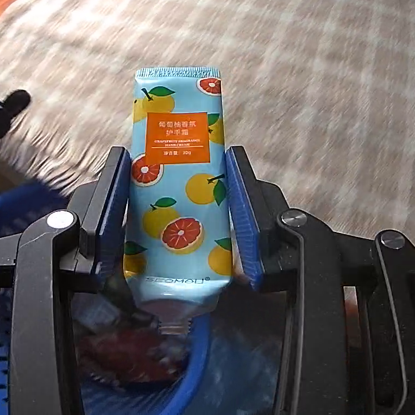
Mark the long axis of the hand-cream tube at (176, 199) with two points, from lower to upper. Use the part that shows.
(174, 330) and (178, 65)
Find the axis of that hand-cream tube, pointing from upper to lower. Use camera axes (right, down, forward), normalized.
x=0.03, y=0.96, z=-0.27
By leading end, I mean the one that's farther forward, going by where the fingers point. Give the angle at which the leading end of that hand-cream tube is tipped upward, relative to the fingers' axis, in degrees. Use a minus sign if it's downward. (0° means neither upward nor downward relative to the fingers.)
36
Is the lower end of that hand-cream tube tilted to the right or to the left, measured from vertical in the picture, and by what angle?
1° to the left
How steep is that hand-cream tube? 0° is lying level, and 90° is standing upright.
2°
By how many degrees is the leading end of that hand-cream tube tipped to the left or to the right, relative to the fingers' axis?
1° to the right
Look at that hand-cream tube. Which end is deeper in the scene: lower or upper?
the upper end
